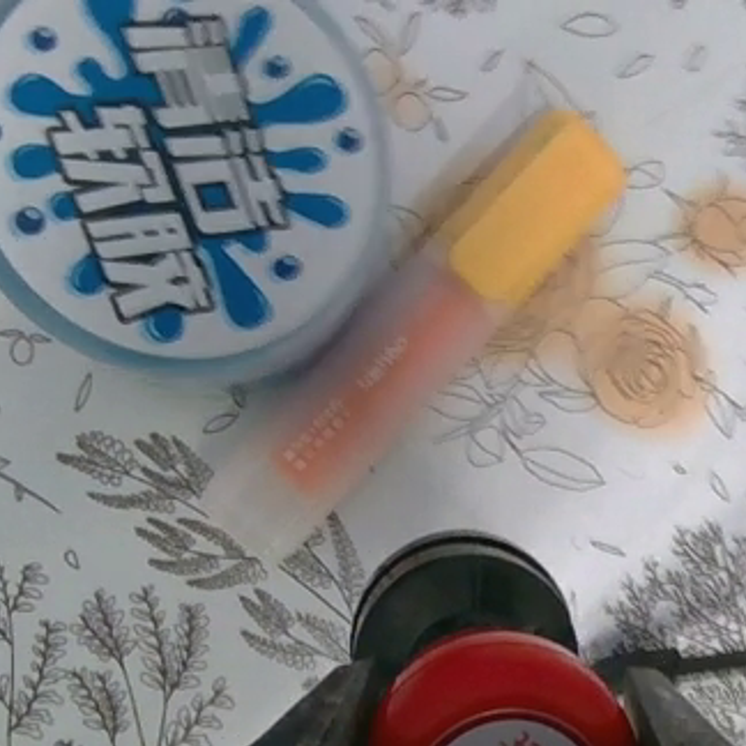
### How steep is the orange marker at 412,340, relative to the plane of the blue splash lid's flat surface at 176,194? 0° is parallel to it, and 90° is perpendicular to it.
0°.

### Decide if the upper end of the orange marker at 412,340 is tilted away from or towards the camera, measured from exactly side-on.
Away from the camera.

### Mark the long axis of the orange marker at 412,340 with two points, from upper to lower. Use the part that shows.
600,137 and 232,536

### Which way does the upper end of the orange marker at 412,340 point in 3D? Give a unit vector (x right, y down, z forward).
[0.68, -0.73, 0.08]

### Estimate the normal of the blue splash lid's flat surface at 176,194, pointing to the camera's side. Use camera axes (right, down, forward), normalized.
[0.06, -0.07, -1.00]

